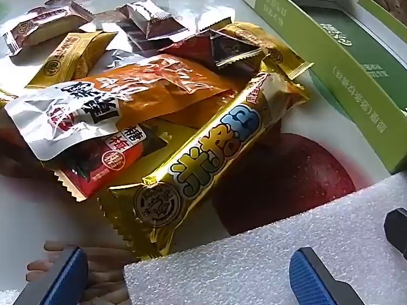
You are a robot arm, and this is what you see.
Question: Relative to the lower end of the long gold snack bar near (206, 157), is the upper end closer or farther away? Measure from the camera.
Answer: Farther away.

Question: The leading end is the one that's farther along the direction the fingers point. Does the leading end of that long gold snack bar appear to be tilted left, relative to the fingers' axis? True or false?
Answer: False.

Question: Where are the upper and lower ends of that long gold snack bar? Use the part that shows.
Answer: (288, 74) and (124, 241)

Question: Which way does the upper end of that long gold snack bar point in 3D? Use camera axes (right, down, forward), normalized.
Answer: (0.64, -0.64, 0.44)

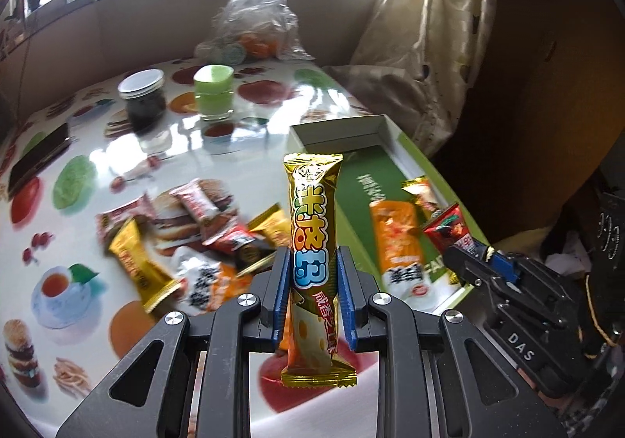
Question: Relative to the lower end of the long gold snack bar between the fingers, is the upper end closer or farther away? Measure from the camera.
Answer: Farther away.

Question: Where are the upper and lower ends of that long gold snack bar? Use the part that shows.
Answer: (313, 153) and (314, 387)

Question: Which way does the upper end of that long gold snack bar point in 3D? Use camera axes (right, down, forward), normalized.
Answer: (0.00, -0.94, 0.34)

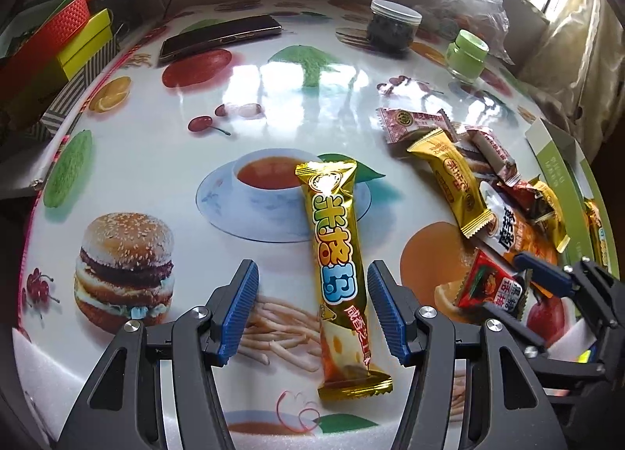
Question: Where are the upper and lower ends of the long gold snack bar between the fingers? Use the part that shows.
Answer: (326, 159) and (349, 398)

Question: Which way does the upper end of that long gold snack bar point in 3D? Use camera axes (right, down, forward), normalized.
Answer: (-0.08, -0.96, 0.28)

